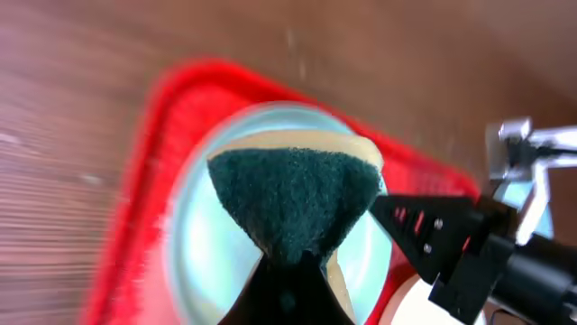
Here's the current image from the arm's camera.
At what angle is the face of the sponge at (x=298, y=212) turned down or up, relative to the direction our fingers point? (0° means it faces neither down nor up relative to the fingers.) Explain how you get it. Normal (right, down, forward): (0.07, 0.16, -0.99)
Fingers: (0.00, -0.44, 0.90)
Result: Up by 17 deg
